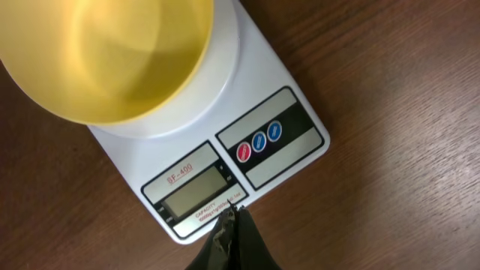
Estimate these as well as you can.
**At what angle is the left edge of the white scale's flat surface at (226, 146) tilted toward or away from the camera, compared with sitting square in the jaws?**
Toward the camera by 1°

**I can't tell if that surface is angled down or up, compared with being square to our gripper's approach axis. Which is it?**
Up

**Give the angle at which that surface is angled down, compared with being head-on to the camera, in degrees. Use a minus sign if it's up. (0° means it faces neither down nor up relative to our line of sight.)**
10

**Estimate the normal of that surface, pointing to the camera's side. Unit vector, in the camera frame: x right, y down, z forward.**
[0.01, 0.12, -0.99]

